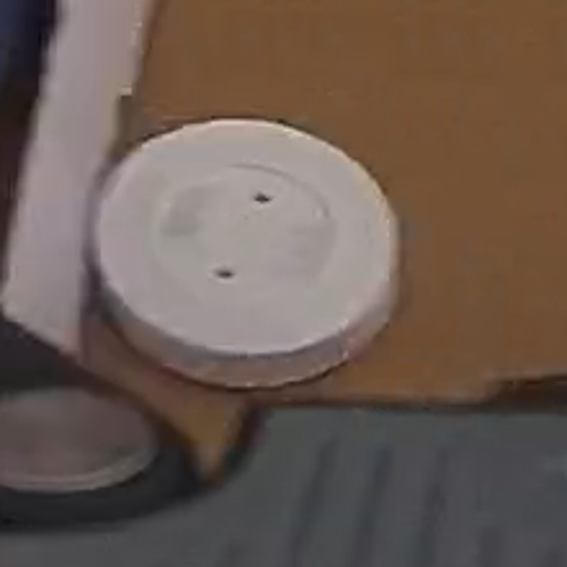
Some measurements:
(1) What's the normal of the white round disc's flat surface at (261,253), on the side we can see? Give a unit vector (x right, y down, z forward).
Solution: x=0.03, y=-0.55, z=-0.83
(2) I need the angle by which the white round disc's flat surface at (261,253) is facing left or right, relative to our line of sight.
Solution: right by 2 degrees
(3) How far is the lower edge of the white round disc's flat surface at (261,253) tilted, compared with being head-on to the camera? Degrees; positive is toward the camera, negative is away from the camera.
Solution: 35
